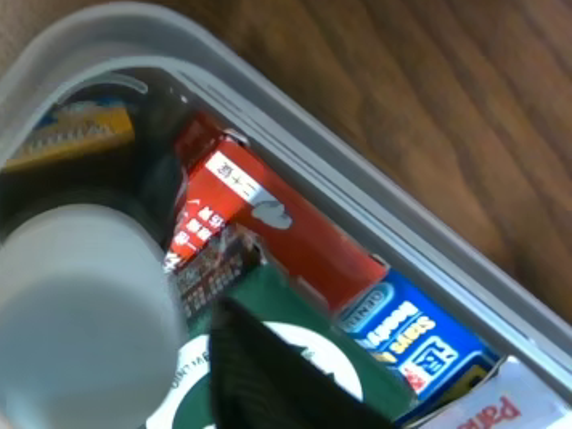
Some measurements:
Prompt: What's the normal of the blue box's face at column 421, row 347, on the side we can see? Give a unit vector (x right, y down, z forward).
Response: x=0.32, y=0.37, z=-0.87

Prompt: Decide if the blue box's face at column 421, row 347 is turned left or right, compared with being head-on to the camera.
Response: right

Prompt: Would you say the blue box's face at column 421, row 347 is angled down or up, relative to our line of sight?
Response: down

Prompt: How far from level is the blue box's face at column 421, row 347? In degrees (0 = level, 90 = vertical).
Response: 4 degrees

